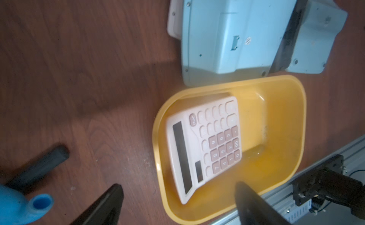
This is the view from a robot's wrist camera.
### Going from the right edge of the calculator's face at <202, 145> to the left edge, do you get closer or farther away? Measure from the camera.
Closer.

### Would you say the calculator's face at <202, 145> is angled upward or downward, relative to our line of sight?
Down.

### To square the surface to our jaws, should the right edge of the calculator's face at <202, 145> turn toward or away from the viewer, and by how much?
Turn it toward the viewer by 26 degrees.

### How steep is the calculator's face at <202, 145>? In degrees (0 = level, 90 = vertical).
8 degrees.

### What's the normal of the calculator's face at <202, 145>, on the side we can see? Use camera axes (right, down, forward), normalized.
(0.46, 0.08, -0.88)

